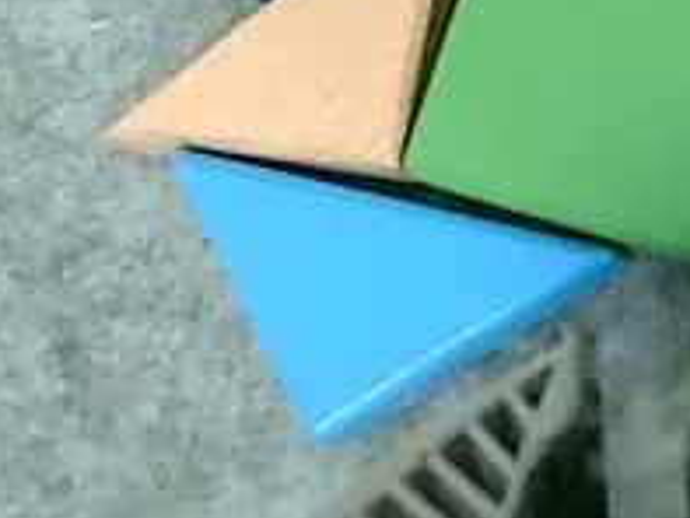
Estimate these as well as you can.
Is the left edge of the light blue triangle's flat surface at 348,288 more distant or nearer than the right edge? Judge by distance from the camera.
More distant.
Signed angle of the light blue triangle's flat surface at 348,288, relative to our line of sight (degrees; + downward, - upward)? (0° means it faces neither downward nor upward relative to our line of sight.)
-11
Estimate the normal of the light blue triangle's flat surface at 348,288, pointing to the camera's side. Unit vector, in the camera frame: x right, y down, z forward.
[-0.48, -0.18, -0.86]
